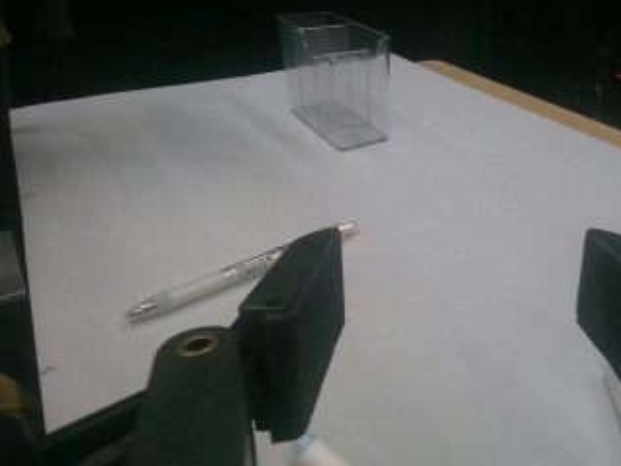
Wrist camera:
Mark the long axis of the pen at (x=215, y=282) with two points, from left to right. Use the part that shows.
(x=126, y=319) and (x=292, y=250)
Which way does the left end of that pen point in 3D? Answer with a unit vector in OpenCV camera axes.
x=-0.87, y=0.36, z=-0.34
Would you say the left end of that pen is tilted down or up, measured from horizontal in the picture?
Down.
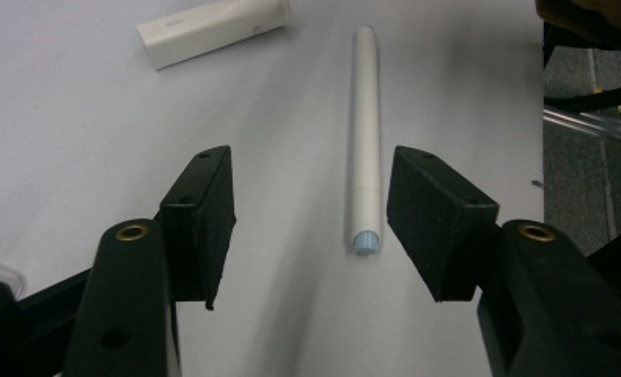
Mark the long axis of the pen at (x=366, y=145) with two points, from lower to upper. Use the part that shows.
(x=365, y=255) and (x=366, y=26)
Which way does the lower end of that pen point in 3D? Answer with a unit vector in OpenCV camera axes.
x=-0.08, y=0.88, z=-0.47
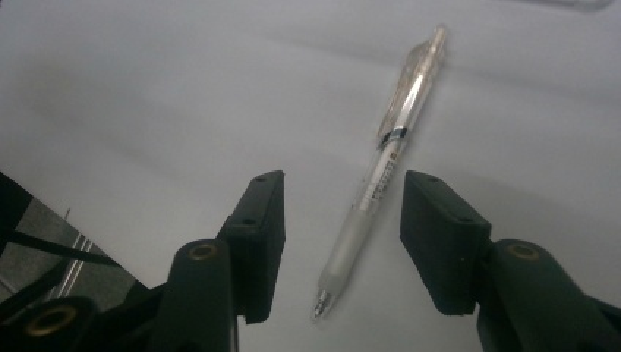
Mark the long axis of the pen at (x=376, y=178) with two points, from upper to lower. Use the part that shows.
(x=438, y=24) and (x=316, y=321)
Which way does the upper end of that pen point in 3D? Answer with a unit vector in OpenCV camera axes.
x=0.40, y=-0.91, z=0.10
